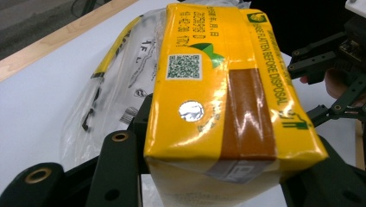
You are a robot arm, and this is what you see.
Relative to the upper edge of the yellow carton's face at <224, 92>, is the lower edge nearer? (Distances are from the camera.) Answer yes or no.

Yes

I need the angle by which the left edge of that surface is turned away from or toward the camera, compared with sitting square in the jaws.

1° toward the camera

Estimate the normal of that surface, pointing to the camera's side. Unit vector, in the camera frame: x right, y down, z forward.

[0.02, -0.52, -0.85]

